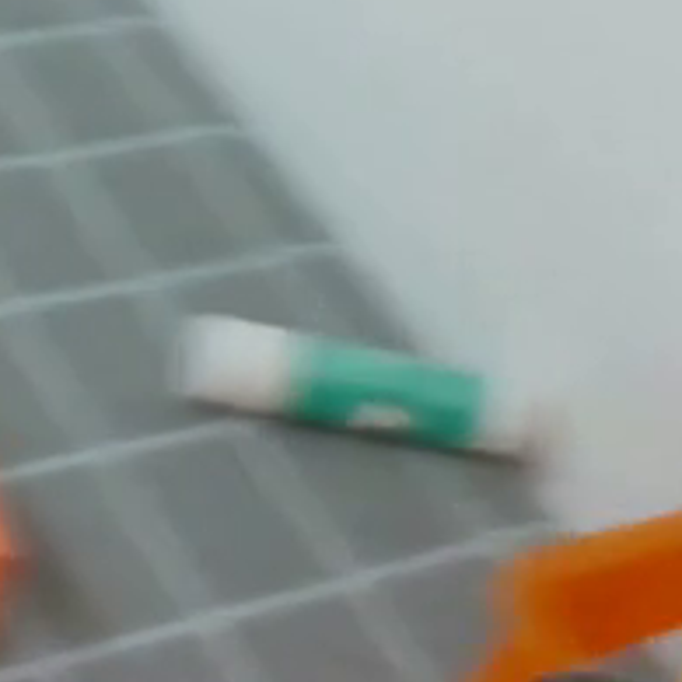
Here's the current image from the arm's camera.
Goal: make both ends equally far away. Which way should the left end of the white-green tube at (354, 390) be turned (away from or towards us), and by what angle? turn it away from us by 19°
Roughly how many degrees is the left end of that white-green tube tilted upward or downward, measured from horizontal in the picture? up by 12°
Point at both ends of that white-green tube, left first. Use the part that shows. (178, 353) and (536, 428)
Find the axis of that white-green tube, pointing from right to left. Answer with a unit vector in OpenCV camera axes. [-0.93, -0.20, -0.32]
